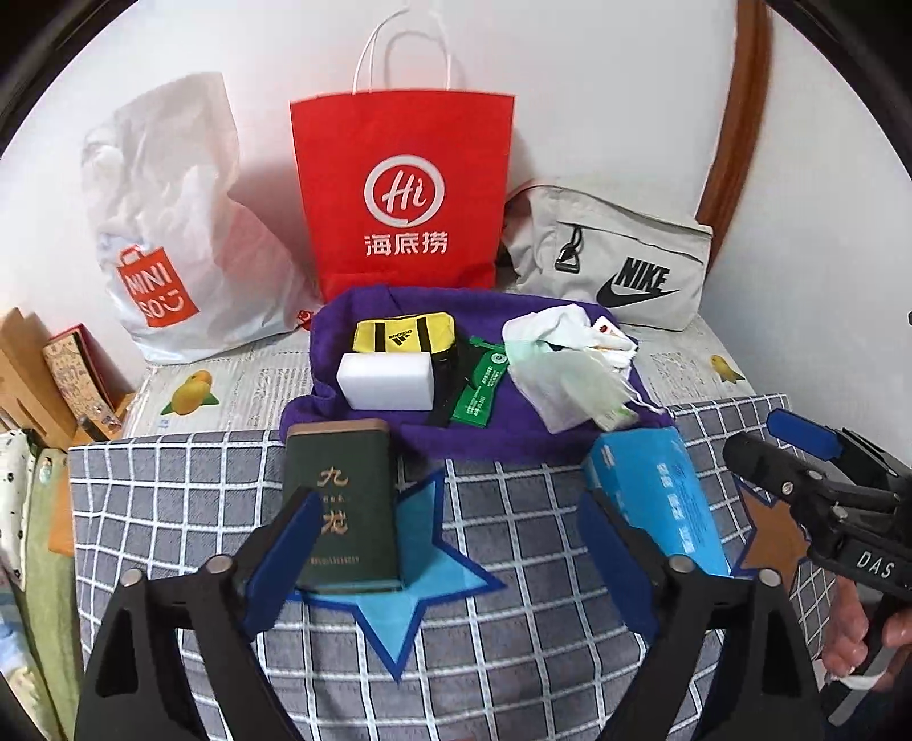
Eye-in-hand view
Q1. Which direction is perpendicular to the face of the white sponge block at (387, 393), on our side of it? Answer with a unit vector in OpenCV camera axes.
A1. (0.03, 0.68, -0.73)

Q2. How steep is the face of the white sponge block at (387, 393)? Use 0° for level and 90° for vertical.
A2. 86°

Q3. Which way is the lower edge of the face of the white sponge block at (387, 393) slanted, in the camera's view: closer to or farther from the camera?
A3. Farther from the camera

